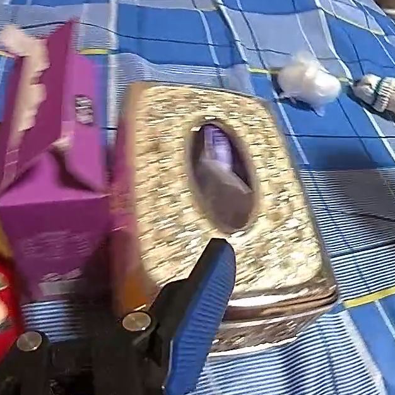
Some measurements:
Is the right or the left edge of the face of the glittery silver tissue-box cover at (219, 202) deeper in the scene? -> right
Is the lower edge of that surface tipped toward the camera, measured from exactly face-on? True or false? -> true
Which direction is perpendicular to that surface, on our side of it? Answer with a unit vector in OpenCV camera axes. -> x=0.21, y=-0.58, z=-0.78
